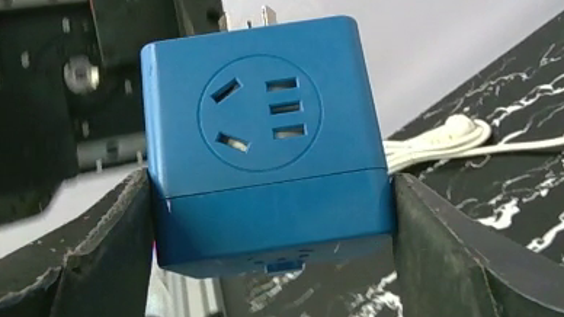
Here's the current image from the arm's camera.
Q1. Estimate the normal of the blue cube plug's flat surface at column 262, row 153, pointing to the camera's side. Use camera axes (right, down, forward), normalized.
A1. x=0.00, y=-0.22, z=-0.98

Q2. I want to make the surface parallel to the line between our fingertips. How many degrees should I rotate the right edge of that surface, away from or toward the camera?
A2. 0 deg

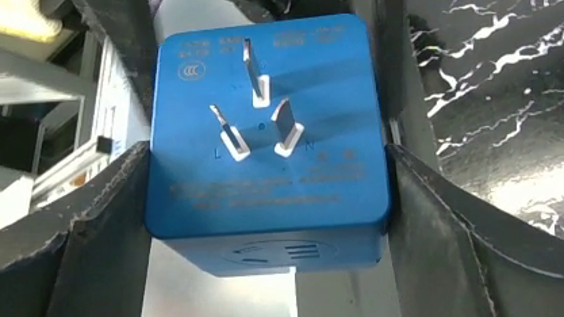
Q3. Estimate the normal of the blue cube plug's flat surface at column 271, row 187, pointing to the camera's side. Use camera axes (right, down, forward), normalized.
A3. x=-0.12, y=-0.37, z=-0.92

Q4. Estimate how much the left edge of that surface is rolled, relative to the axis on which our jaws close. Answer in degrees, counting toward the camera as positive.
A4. -7

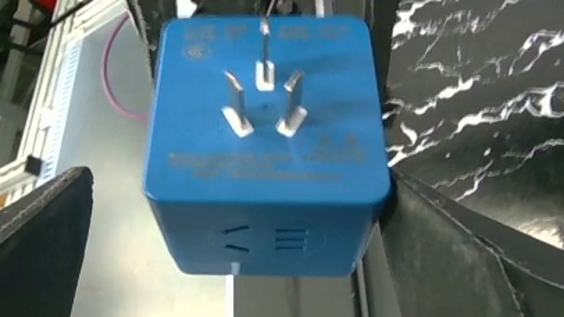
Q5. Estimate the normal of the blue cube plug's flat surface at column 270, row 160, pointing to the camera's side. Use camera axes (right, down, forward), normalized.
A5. x=0.02, y=-0.49, z=-0.87

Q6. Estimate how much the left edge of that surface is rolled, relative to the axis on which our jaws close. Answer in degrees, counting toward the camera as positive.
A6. -2

